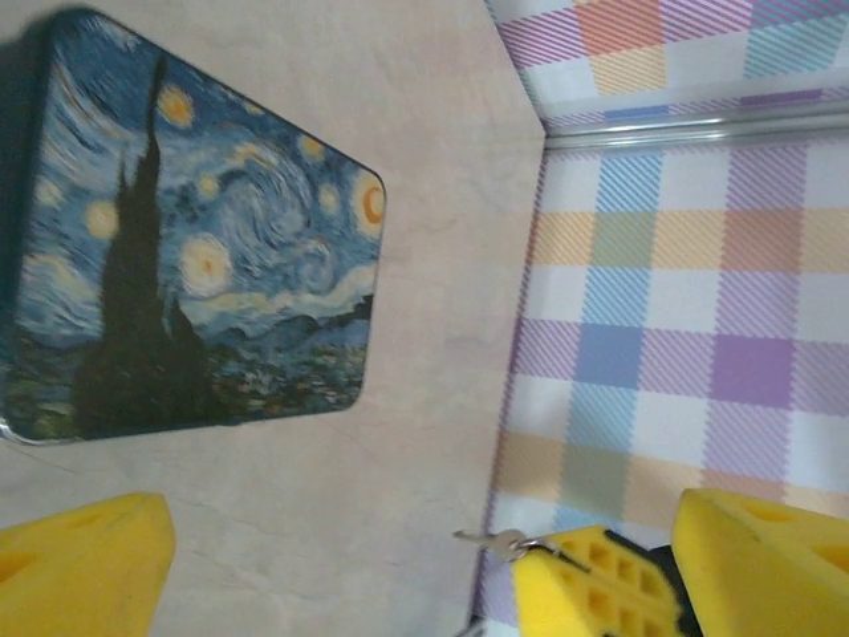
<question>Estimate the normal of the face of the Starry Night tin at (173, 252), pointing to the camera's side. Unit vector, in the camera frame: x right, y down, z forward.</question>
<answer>x=0.87, y=0.09, z=-0.48</answer>
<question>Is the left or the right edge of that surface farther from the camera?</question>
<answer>the right edge</answer>
